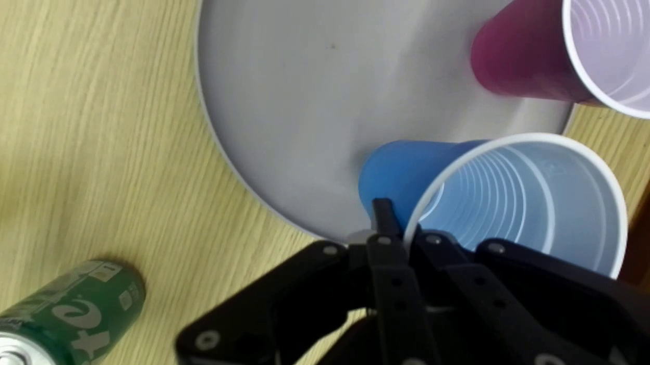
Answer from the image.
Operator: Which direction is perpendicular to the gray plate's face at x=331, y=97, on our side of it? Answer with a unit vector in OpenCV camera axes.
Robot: (0.13, 0.11, -0.98)
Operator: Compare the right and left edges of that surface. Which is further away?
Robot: right
